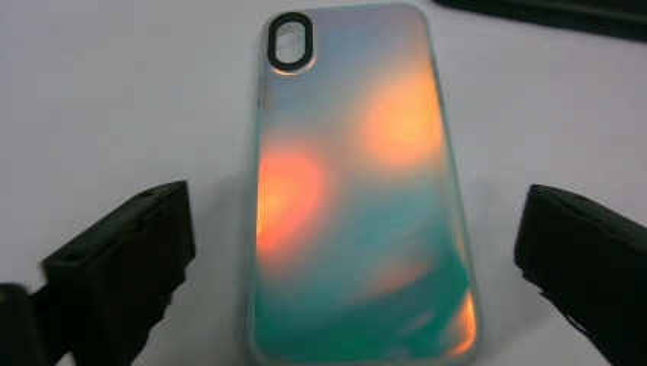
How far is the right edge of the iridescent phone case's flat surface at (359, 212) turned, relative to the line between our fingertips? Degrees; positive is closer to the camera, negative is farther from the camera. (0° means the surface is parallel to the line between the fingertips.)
3
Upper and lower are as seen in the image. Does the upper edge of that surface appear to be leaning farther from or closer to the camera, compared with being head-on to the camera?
farther from the camera
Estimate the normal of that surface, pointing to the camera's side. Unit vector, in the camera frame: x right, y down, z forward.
[-0.06, -0.36, -0.93]
